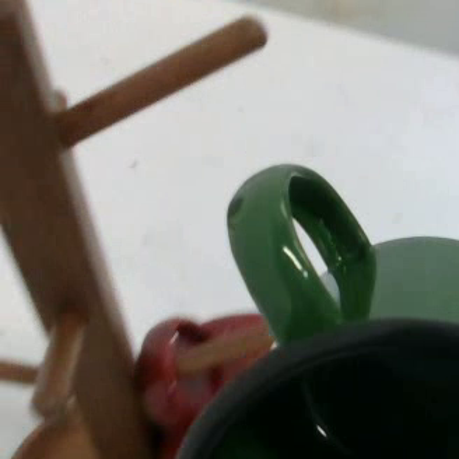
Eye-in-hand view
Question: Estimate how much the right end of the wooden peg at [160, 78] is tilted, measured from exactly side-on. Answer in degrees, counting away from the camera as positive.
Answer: -16

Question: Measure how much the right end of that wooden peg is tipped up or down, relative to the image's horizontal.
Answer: up by 27 degrees

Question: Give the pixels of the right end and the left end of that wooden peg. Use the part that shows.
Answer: [262, 25] and [55, 133]

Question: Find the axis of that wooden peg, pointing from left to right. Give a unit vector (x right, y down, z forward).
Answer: x=0.85, y=-0.44, z=-0.29

